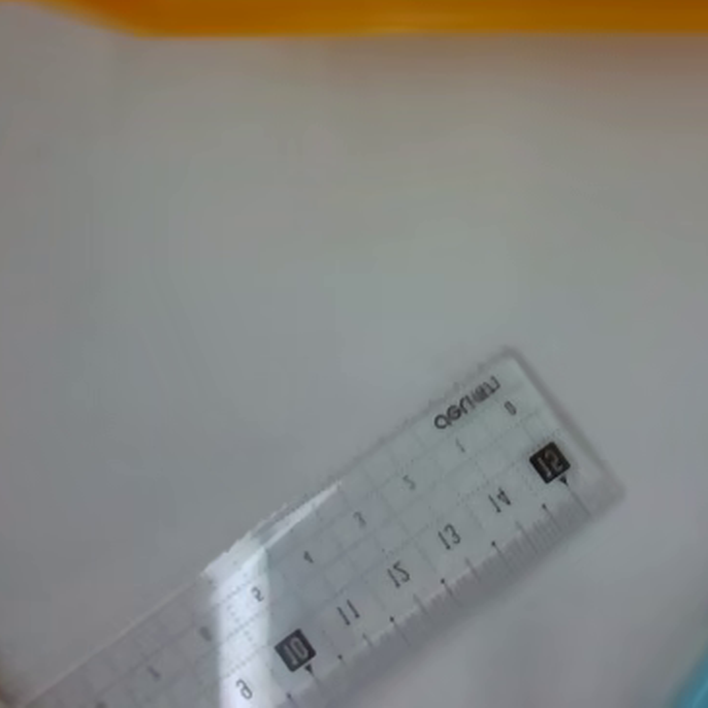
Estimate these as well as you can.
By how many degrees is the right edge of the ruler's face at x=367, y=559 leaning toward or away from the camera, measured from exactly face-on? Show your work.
Normal (right, down, forward): x=-0.12, y=0.09, z=-0.99
Result: 7° toward the camera
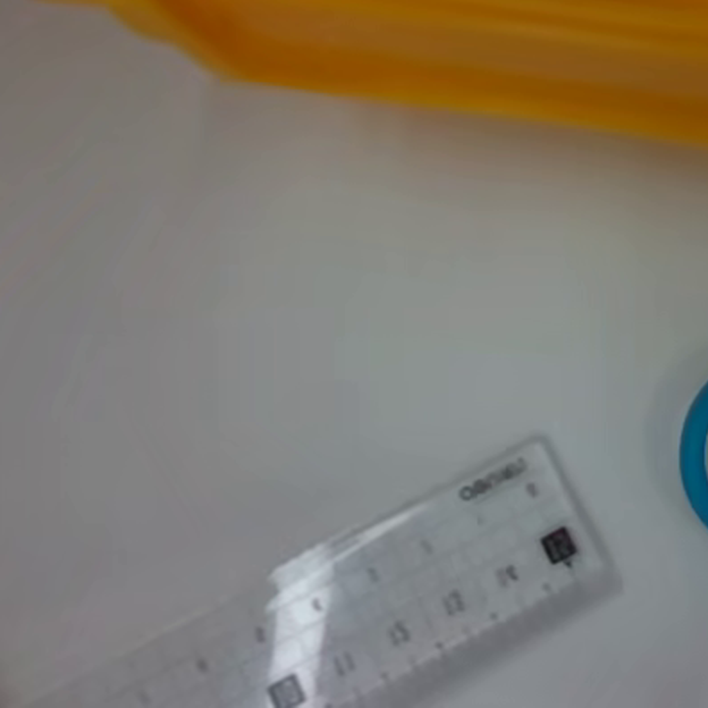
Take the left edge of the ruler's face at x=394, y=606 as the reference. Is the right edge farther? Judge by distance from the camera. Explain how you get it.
Normal (right, down, forward): x=-0.19, y=-0.08, z=-0.98
Result: nope
